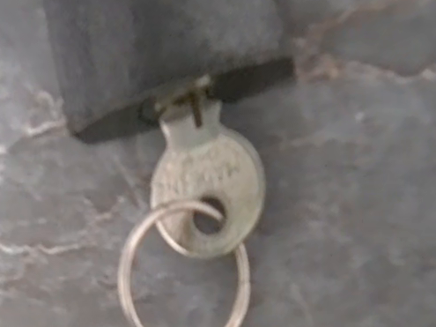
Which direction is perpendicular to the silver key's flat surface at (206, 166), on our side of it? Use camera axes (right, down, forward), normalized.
(-0.29, -0.11, -0.95)
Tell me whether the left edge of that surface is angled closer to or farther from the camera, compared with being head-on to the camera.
farther from the camera
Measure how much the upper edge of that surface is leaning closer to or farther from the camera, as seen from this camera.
6° farther from the camera
